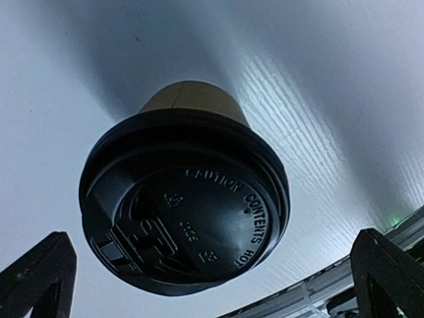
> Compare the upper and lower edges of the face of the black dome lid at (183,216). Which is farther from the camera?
the lower edge
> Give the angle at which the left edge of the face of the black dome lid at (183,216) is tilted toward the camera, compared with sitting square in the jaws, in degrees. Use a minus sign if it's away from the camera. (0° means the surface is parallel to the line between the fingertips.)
0
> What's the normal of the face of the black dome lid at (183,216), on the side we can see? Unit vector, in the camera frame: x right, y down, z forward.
x=0.00, y=0.47, z=-0.89
